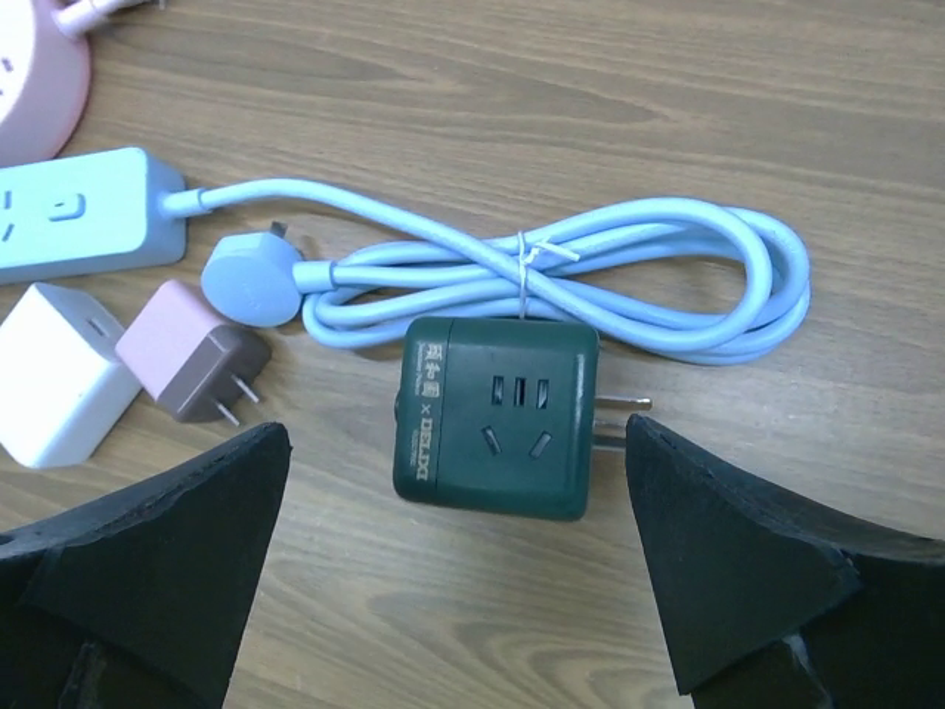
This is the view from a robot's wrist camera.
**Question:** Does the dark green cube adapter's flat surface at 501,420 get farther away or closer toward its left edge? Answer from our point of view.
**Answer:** farther away

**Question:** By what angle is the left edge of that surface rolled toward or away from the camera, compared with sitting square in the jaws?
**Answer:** away by 11 deg

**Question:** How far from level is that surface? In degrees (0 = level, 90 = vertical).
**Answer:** 0 deg

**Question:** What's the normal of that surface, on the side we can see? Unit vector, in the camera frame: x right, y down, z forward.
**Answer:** x=-0.20, y=-0.10, z=-0.97

